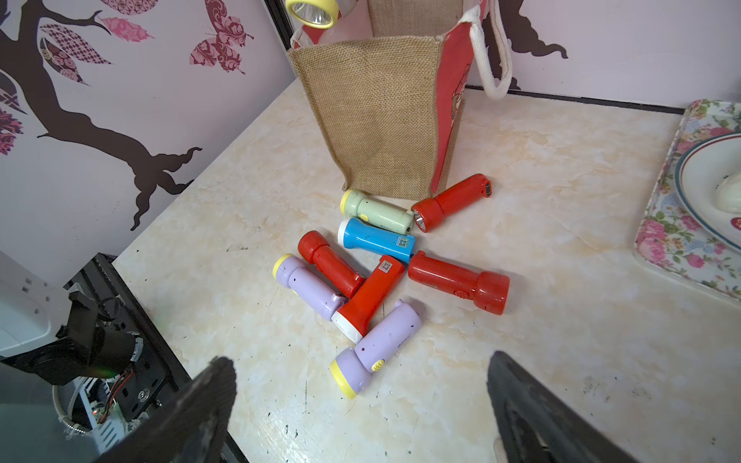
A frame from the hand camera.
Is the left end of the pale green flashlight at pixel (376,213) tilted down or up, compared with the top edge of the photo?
up
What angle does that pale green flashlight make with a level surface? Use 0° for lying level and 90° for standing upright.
7 degrees
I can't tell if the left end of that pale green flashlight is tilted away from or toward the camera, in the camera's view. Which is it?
away
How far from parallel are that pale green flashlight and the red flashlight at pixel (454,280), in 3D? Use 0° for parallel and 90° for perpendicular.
12 degrees
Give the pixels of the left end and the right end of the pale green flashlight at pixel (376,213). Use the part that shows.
(342,198) and (410,228)
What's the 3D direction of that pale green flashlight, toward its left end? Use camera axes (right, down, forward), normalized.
x=-0.86, y=-0.39, z=0.34
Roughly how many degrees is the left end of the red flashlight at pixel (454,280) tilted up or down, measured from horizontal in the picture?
19 degrees up
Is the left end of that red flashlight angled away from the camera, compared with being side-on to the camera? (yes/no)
yes
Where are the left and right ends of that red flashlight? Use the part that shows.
(409,264) and (506,298)
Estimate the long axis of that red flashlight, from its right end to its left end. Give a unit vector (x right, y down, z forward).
x=-0.84, y=-0.24, z=0.49
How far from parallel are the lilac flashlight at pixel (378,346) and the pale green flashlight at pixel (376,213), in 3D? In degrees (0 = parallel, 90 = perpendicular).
69 degrees
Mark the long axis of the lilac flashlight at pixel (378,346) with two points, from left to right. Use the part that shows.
(338,385) and (415,311)
